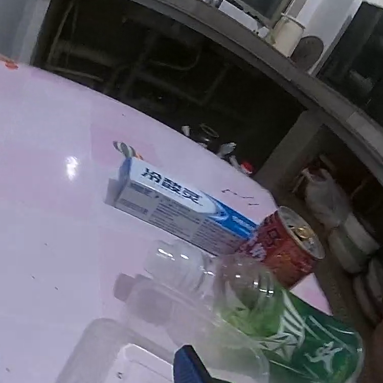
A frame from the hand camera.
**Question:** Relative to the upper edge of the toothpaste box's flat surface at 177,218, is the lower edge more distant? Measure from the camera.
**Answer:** Yes.

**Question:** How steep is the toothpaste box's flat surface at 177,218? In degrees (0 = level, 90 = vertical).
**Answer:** 84°.

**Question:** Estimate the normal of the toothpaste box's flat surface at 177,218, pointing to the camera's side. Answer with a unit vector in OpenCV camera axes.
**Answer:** x=0.13, y=0.45, z=-0.88

